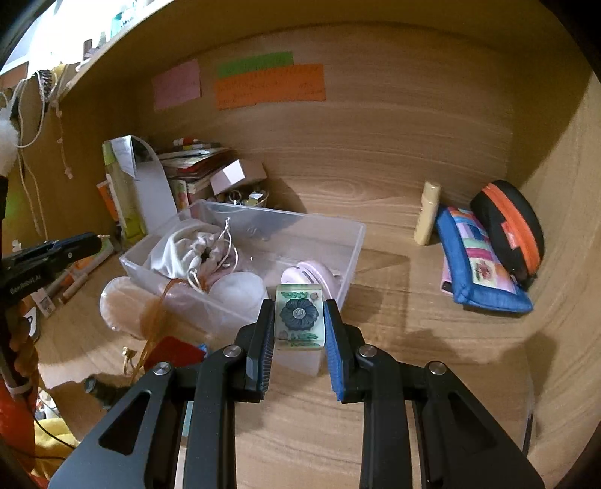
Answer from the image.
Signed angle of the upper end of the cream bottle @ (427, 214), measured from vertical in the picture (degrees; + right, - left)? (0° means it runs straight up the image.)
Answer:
11
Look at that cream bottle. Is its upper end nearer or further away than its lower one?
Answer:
Nearer.
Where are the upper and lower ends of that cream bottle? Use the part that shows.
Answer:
(433, 181) and (420, 246)
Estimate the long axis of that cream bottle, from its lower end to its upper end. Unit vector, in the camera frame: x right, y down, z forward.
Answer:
[-0.08, -0.82, -0.57]
